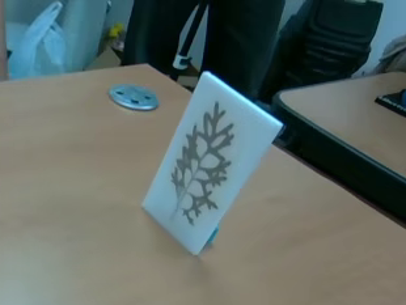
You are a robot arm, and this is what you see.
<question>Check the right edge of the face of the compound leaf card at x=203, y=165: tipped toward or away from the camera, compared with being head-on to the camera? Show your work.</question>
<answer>Normal (right, down, forward): x=-0.66, y=0.04, z=-0.75
Result: toward</answer>
